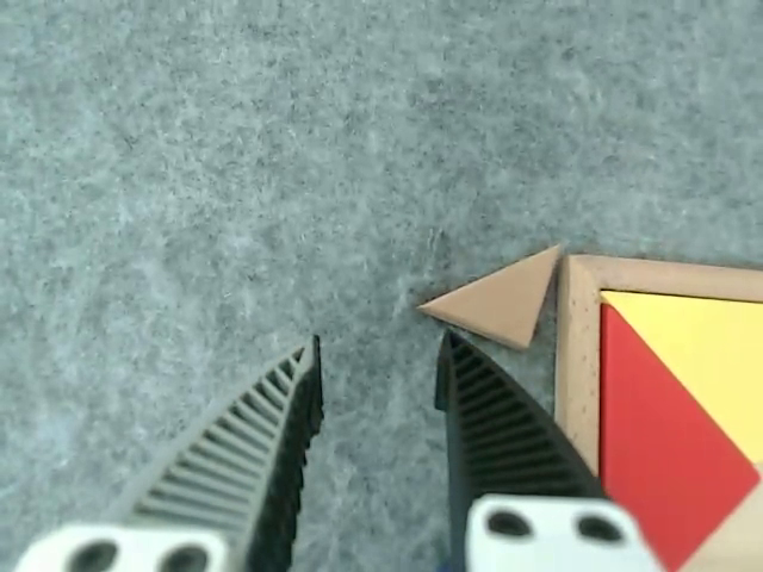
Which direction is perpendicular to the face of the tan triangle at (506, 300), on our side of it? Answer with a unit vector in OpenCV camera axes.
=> [0.13, -0.15, -0.98]
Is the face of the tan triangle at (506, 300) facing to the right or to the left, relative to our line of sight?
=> to the right
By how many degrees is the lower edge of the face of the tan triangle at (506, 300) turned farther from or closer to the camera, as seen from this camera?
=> 8° closer to the camera
